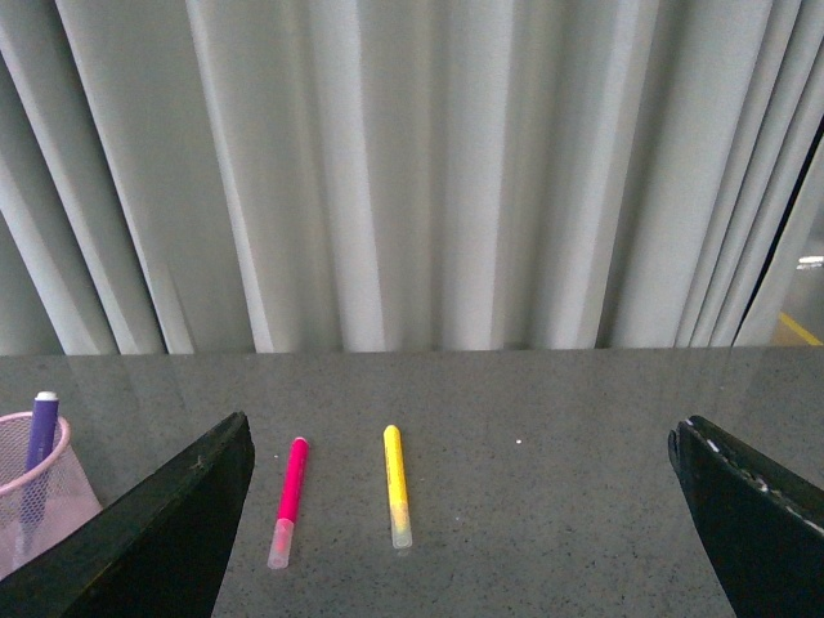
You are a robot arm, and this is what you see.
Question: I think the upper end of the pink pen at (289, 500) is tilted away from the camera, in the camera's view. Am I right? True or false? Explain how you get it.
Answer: Ends: upper (302, 437); lower (276, 569)
Axis, lower to upper (right, down, forward): [-0.05, -0.49, 0.87]
Result: true

